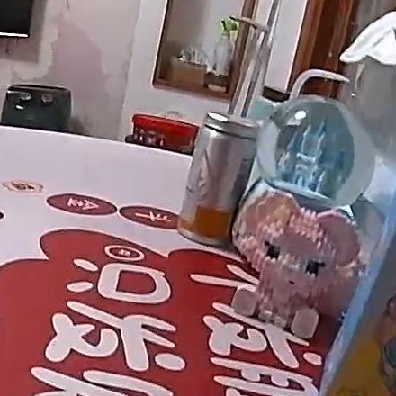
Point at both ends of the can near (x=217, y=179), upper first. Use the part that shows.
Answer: (x=232, y=115) and (x=201, y=243)
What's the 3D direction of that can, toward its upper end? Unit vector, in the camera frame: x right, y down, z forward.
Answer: (0.23, -0.94, -0.24)
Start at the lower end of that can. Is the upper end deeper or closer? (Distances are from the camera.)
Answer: closer
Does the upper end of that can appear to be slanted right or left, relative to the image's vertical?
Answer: right
